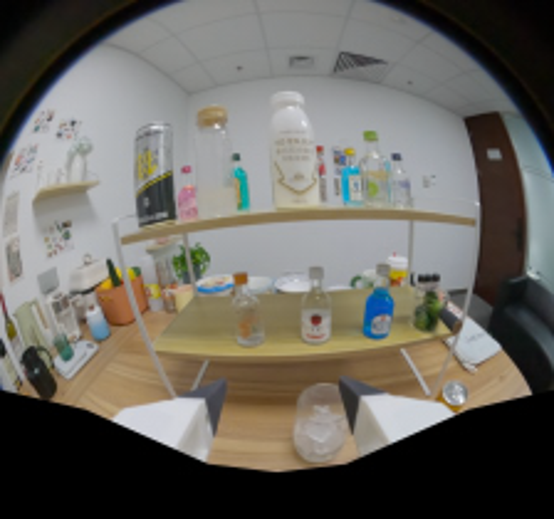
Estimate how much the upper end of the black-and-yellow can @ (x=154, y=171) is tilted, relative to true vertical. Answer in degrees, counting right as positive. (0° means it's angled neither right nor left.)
-1
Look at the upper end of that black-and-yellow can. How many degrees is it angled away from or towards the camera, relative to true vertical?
Away from the camera by 1 degree.
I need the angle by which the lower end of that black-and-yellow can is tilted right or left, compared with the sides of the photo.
Right by 2 degrees.
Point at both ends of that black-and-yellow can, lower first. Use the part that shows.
(x=158, y=221) and (x=154, y=123)
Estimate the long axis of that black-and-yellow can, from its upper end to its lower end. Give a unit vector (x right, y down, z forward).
x=0.09, y=0.97, z=0.23
